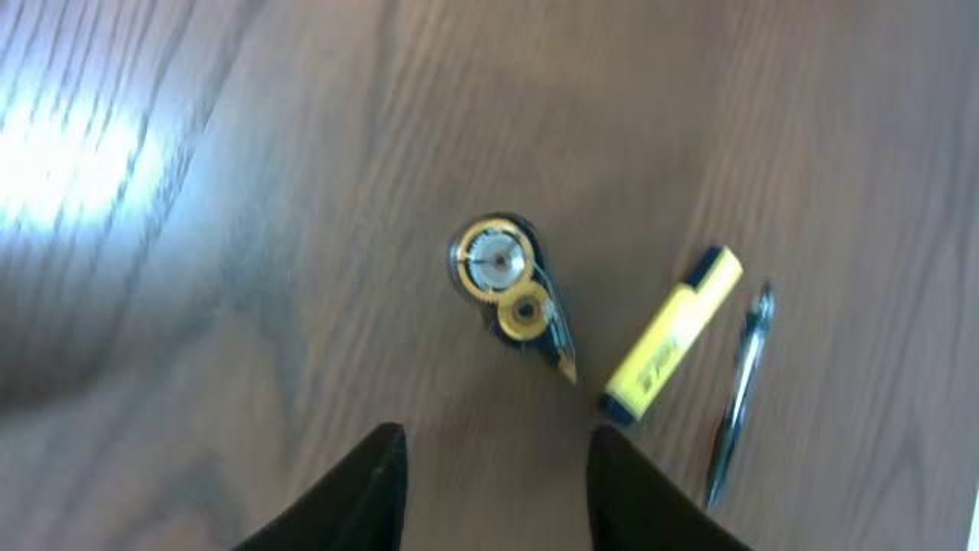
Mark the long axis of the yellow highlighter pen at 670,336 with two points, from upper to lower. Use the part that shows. 730,249 and 612,419
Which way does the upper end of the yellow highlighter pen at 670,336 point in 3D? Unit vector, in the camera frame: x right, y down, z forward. (0.62, -0.76, 0.19)
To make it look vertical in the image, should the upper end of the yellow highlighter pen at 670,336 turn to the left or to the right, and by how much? Turn it to the left by 35 degrees.
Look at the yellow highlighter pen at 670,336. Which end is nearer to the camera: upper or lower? The lower end.
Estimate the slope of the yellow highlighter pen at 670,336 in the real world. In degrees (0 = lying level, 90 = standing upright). 0 degrees.
